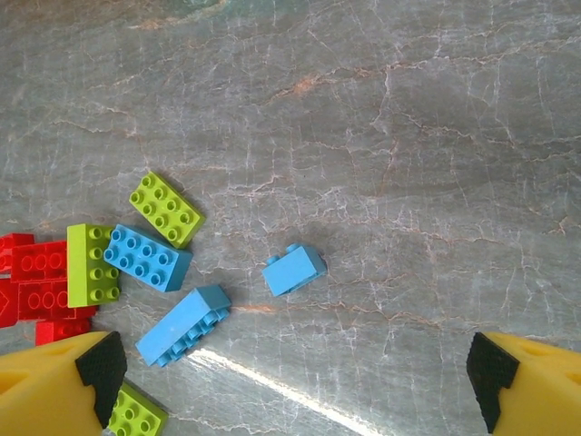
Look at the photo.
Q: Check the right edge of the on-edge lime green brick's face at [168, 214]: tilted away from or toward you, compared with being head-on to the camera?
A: toward me
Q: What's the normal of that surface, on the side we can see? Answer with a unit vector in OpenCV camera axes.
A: x=-0.30, y=-0.11, z=-0.95
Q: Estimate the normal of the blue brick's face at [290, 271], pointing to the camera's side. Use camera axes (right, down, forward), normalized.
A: x=-0.30, y=-0.10, z=-0.95
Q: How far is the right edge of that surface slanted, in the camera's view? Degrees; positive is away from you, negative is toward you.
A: -17
